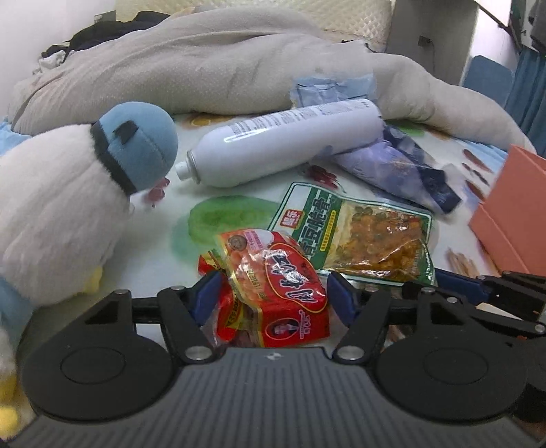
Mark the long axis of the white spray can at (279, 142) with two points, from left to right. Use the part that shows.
(177, 176) and (381, 116)
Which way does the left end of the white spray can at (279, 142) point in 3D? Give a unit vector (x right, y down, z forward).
x=-0.89, y=0.37, z=-0.27
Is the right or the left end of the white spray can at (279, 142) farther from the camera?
The right end
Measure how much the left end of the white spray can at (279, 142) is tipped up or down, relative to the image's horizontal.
16° down
